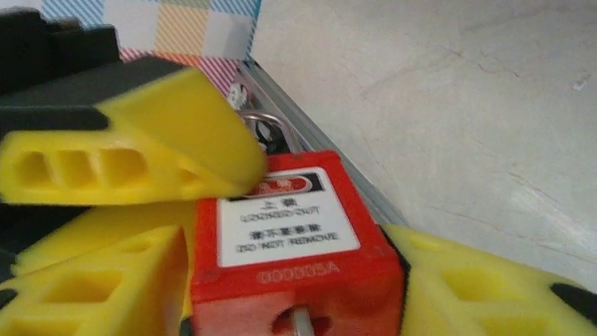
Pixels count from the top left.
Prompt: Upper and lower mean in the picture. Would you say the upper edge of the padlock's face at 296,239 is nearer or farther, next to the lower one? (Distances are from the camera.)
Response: farther

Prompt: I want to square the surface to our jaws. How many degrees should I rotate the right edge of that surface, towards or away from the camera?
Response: turn it away from the camera by 1°

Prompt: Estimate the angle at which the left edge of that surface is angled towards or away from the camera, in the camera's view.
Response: 0°

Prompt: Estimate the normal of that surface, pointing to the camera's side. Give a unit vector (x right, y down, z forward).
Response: x=0.00, y=-0.83, z=-0.56

